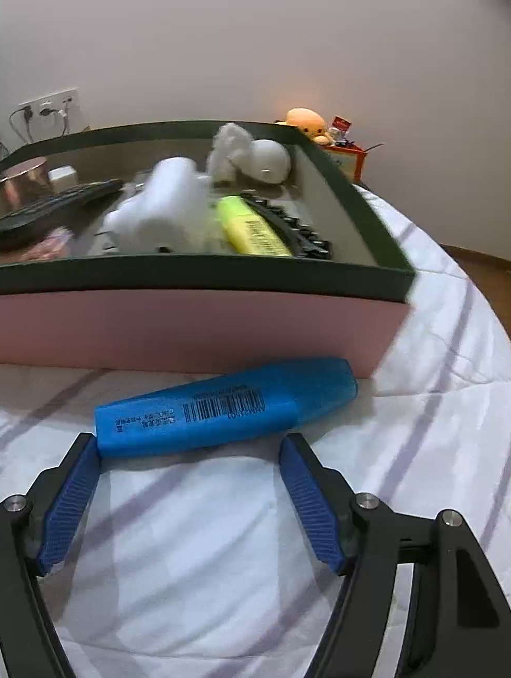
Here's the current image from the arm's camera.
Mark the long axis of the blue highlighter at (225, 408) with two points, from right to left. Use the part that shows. (353, 373) and (95, 437)
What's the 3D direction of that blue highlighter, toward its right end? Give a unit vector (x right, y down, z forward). x=0.94, y=-0.21, z=0.27
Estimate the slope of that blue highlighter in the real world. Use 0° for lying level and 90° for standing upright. 2°.
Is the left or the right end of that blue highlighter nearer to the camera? The left end.
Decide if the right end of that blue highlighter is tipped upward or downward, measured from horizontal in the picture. Upward.
